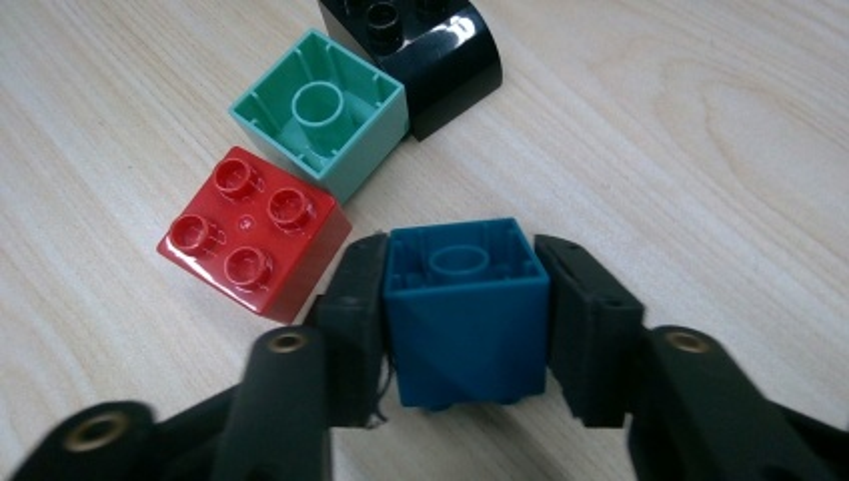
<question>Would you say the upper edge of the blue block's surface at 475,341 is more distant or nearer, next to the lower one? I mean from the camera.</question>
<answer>Nearer</answer>
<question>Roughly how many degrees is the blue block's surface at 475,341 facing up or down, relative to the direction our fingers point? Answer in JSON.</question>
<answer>{"direction": "down", "degrees": 1}</answer>
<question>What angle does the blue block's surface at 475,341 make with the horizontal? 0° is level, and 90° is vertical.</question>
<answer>37°</answer>
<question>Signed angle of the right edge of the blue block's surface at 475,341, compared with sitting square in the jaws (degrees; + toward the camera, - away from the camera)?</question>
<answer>-2</answer>
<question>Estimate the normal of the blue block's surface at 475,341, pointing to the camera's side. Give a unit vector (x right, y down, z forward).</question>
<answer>[0.03, 0.33, -0.94]</answer>
